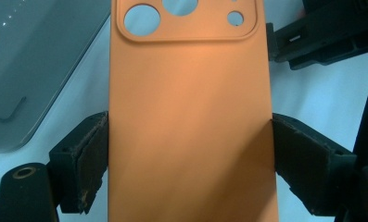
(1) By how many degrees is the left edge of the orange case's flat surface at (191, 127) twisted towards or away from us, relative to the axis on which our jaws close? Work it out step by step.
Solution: Normal (right, down, forward): x=0.06, y=-0.05, z=-1.00
Line between the fingertips: x=1.00, y=0.00, z=0.06
Result: 0 degrees.
